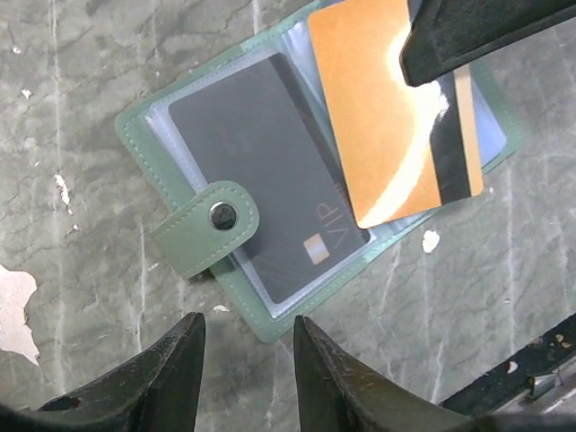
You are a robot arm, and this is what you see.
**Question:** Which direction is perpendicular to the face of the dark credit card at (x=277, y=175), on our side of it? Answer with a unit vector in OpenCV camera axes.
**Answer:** [0.34, -0.07, -0.94]

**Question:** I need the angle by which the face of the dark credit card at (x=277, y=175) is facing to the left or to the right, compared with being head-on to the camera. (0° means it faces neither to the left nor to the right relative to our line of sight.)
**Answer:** right by 19 degrees

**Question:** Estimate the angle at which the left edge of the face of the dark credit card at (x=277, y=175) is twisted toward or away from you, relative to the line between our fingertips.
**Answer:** toward by 17 degrees

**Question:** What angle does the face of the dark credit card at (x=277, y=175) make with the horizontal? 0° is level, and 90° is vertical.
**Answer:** 2 degrees

